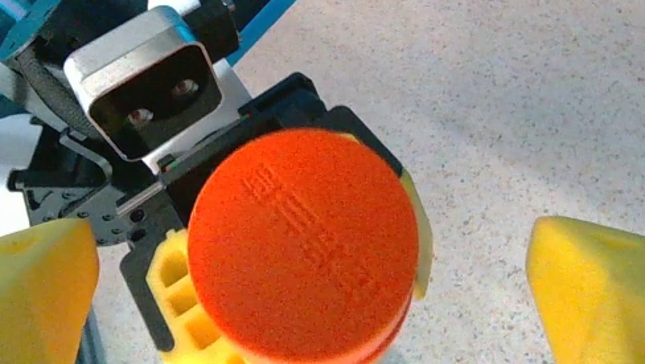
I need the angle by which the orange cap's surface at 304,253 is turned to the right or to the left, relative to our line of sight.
left by 3 degrees

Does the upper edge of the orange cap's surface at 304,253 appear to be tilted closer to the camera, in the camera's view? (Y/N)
N

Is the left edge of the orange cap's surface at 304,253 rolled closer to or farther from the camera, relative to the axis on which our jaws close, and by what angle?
farther by 3 degrees

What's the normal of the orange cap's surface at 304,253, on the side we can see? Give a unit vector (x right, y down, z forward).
(-0.03, -0.36, -0.93)

